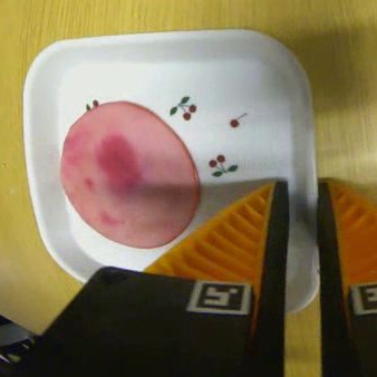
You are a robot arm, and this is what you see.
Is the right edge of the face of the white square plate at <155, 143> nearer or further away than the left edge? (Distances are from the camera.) Nearer.
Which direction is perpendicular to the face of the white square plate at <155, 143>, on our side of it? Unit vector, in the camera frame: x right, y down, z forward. x=-0.36, y=0.22, z=-0.91
